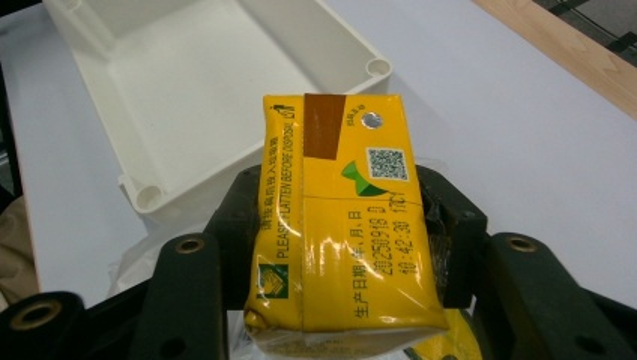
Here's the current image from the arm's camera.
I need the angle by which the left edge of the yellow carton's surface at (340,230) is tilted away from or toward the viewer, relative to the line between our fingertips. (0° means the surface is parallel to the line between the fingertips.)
0 deg
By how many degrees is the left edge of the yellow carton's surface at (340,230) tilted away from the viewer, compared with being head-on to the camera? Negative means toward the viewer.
-4
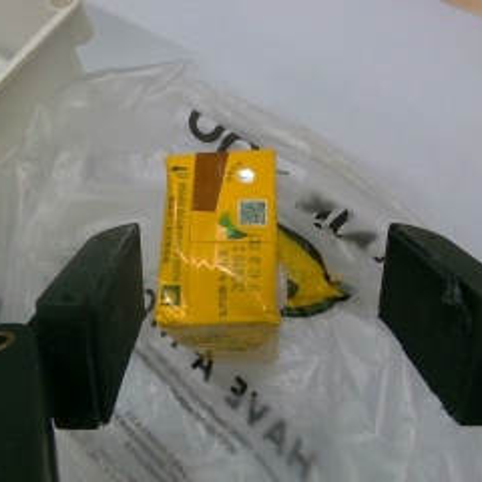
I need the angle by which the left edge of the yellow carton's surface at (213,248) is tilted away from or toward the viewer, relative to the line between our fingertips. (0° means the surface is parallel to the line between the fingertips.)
Away by 4 deg
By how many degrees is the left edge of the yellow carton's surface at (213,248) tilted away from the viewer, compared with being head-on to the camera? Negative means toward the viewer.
7
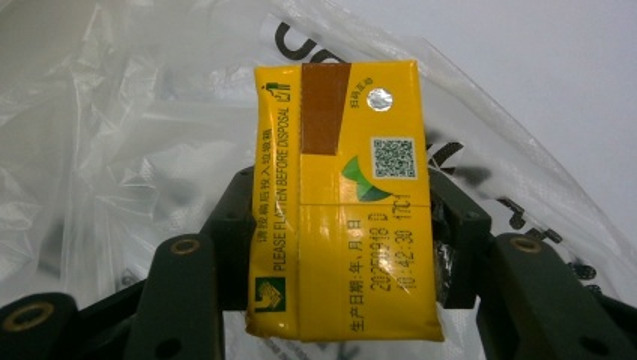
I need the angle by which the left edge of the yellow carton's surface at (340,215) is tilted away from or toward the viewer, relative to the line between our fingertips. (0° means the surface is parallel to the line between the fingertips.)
Away by 2 deg
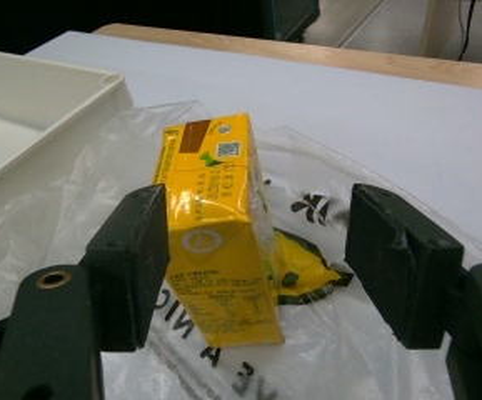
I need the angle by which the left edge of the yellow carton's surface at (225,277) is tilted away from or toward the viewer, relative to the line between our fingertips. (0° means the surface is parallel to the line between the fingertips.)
0 deg
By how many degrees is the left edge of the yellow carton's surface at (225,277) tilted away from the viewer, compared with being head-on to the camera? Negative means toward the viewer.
2
